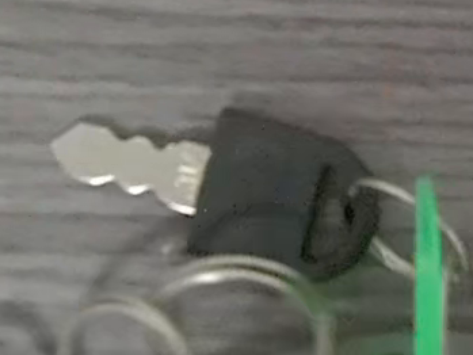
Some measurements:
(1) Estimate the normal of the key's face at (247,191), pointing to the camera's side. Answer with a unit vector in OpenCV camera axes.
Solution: x=-0.14, y=0.15, z=-0.98
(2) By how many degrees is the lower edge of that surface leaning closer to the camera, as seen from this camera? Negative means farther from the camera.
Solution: -9
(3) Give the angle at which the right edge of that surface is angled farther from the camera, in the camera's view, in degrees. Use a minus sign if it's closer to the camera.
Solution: -8
